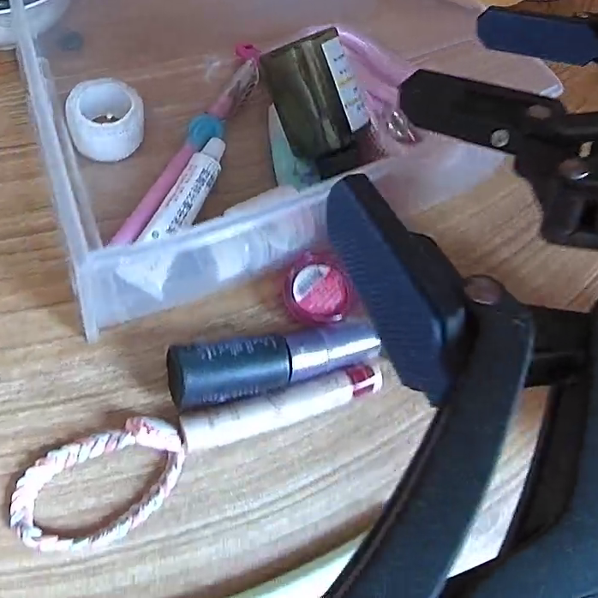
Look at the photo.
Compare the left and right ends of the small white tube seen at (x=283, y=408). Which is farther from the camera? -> right
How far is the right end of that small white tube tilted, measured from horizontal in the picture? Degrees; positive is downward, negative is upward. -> -17
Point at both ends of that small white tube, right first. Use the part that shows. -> (x=381, y=372) and (x=181, y=434)
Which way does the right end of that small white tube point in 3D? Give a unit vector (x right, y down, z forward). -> (0.90, -0.24, 0.38)
